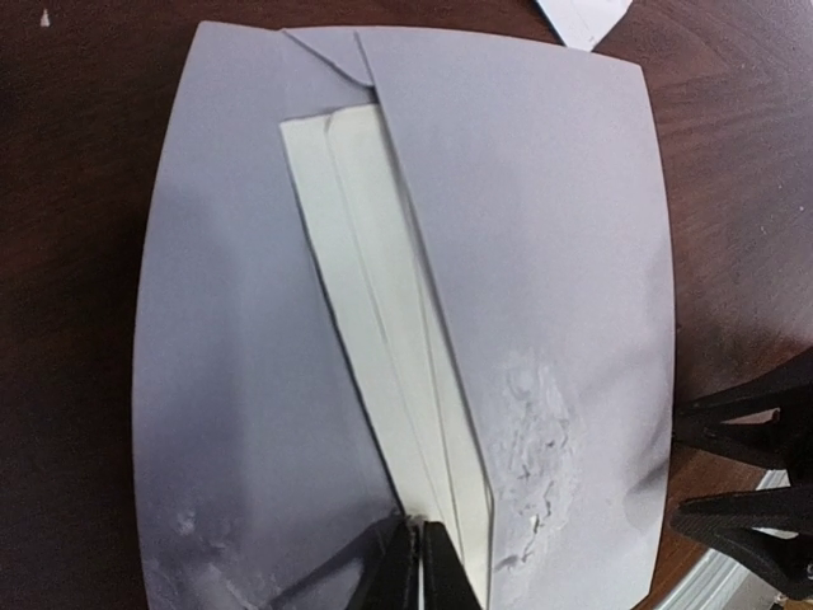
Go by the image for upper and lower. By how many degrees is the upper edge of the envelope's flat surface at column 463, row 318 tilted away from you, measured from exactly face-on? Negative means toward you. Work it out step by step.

Normal (right, down, forward): (0.39, 0.09, -0.92)
Result: -8

